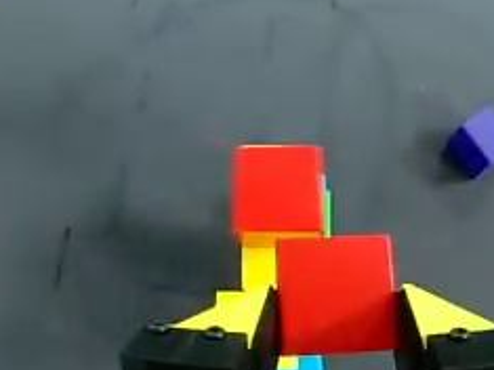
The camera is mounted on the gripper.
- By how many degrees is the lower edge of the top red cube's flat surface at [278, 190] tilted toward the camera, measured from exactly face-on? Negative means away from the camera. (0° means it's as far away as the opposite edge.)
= 17
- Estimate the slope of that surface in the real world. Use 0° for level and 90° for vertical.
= 2 deg.
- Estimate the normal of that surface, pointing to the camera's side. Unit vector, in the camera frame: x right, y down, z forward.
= [-0.11, -0.30, -0.95]
